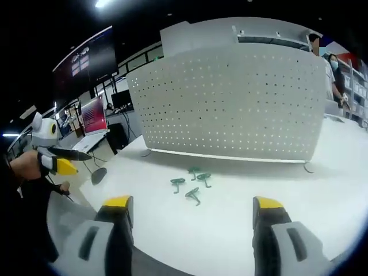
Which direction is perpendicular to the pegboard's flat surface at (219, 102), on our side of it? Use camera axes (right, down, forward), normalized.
x=-0.42, y=0.48, z=-0.77
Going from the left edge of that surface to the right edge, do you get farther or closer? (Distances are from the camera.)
Closer.
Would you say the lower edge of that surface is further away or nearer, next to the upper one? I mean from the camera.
Further away.
